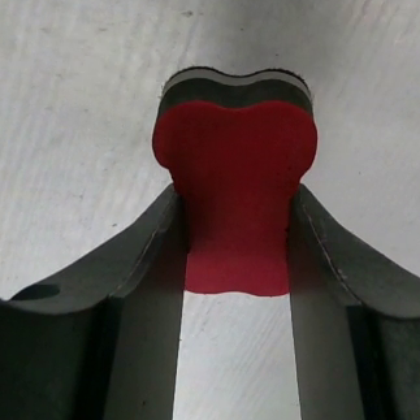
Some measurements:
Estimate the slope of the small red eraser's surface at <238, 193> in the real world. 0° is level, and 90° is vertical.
10°
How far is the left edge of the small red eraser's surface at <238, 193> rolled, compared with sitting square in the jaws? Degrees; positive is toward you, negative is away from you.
-1
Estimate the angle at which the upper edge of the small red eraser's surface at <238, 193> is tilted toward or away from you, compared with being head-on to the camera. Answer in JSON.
{"direction": "toward", "degrees": 44}
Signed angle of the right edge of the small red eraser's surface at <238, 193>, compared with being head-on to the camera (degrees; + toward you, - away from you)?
2
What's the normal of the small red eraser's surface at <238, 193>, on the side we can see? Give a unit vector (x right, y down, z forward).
(-0.07, 0.72, -0.69)
